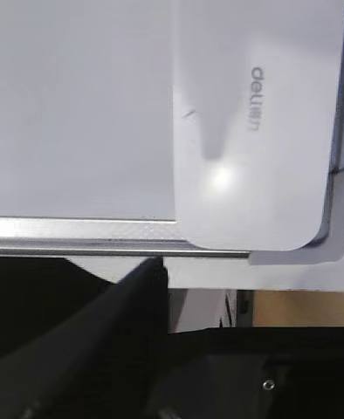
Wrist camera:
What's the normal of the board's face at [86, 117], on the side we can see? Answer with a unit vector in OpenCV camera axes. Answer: [-0.17, 0.30, -0.94]
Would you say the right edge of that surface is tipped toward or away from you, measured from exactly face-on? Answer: toward me
